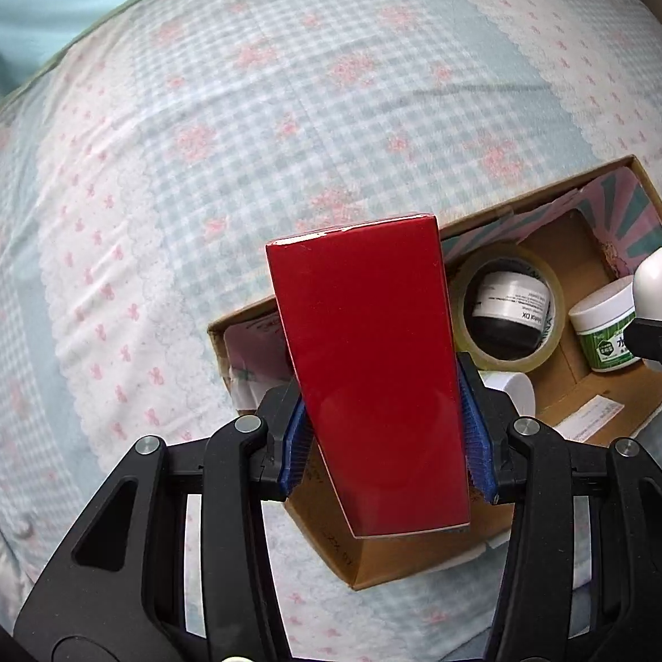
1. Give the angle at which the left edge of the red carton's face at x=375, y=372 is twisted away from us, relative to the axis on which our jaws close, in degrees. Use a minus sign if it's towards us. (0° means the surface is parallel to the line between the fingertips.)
-1
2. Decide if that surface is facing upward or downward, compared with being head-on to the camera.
down
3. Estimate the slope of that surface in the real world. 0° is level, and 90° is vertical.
16°
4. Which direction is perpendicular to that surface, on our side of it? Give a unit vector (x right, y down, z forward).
x=-0.12, y=0.26, z=-0.96
